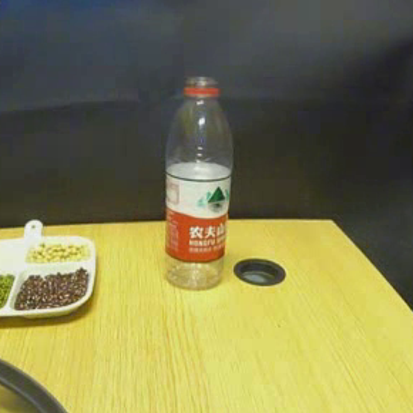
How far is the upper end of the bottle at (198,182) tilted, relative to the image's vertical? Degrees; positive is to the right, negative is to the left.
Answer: 3
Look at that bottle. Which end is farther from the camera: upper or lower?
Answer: lower
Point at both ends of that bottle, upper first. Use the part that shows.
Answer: (202,77) and (191,288)
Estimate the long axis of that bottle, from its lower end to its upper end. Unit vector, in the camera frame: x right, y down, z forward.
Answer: (0.07, -0.98, -0.19)
